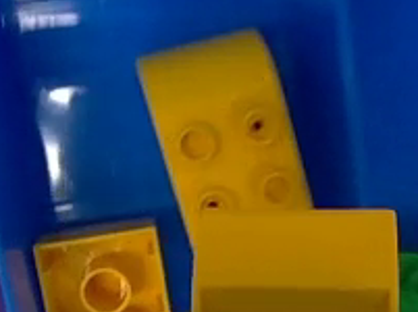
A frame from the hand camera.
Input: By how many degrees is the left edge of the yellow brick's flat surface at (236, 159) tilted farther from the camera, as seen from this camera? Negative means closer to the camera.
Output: -3
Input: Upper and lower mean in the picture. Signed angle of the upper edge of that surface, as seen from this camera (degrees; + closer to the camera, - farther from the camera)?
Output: 2
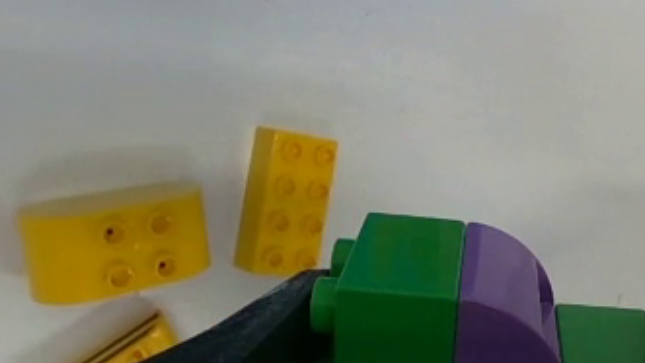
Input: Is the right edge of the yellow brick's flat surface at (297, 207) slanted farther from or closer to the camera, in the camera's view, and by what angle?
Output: Farther by 27°.
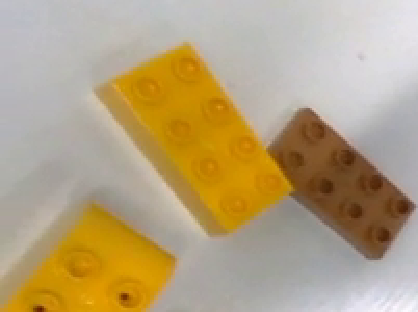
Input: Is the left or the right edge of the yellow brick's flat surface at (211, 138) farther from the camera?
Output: Right.
